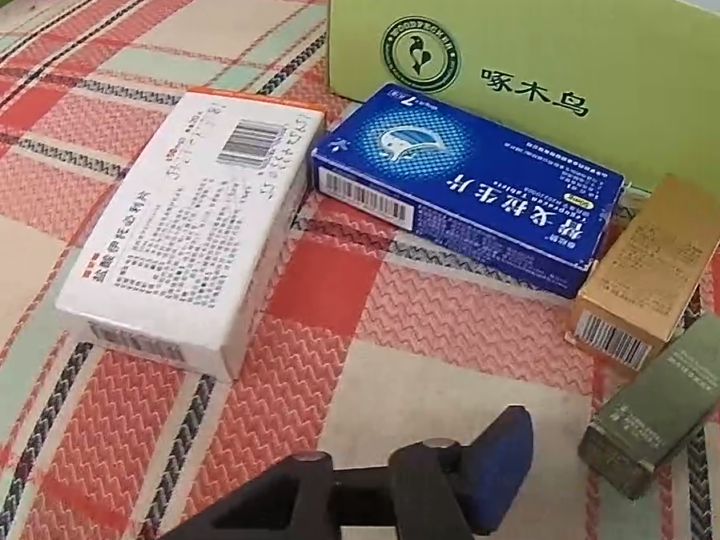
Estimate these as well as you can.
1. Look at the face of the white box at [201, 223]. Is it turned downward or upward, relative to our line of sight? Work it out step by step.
Normal (right, down, forward): x=0.00, y=-0.62, z=-0.78
Result: Upward.
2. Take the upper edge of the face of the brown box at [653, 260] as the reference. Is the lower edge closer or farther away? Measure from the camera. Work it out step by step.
Normal (right, down, forward): x=-0.03, y=-0.65, z=-0.76
Result: Closer.
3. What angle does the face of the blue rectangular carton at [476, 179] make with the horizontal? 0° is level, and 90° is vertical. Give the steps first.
Normal (right, down, forward): x=-0.03, y=-0.62, z=-0.78
Up: x=-0.03, y=-0.65, z=-0.76
Result: 2°.
